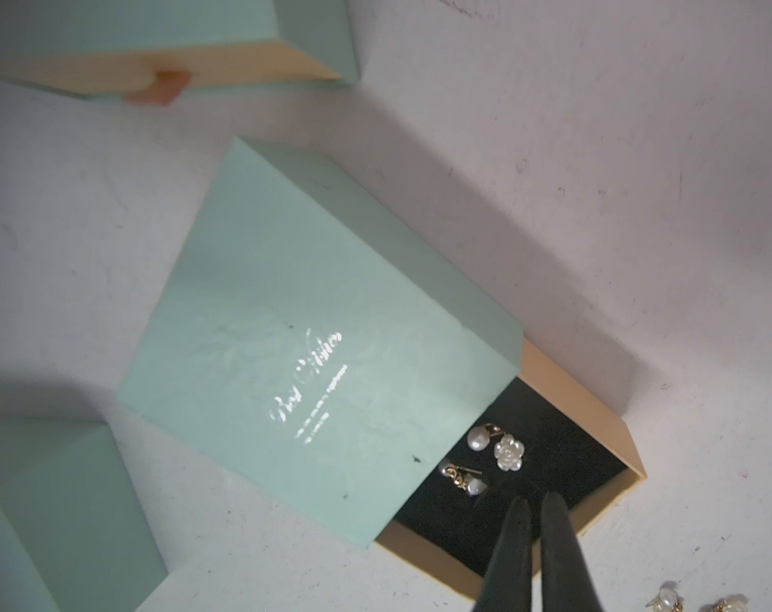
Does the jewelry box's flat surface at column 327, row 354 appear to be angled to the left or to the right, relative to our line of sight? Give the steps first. Normal (right, down, forward): (-0.36, 0.27, -0.89)
Result: left
